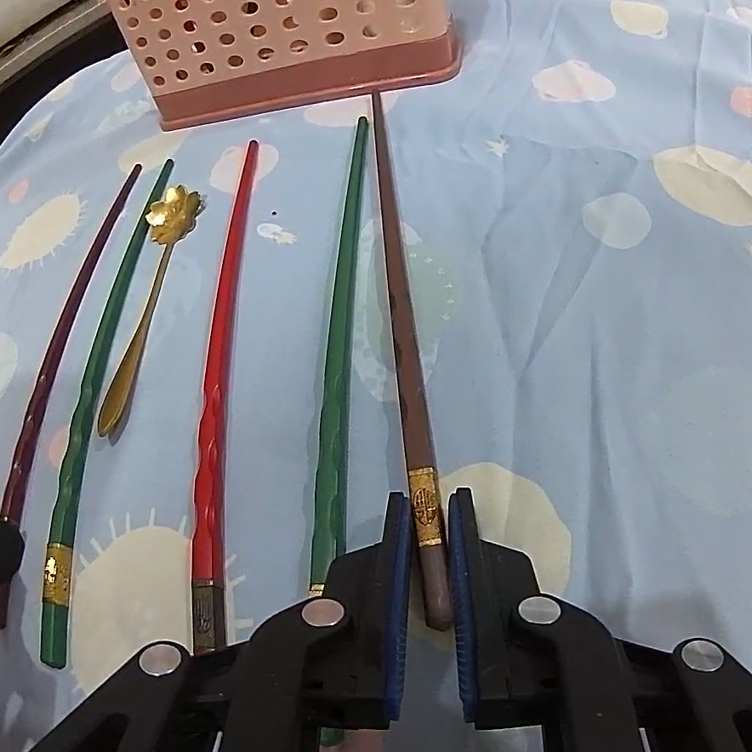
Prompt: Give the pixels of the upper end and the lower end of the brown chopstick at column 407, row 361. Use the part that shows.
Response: column 376, row 91 and column 443, row 631

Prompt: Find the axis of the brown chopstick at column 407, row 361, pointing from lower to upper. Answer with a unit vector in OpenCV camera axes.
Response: [-0.07, -0.82, 0.56]

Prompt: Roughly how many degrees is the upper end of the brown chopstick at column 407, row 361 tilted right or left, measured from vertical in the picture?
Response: left by 7°

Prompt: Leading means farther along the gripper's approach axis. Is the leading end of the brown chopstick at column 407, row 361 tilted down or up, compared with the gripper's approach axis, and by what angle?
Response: up by 42°

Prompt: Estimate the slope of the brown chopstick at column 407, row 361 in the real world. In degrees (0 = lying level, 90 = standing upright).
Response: 2°

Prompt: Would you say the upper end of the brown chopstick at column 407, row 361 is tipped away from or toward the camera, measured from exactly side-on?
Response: away from the camera

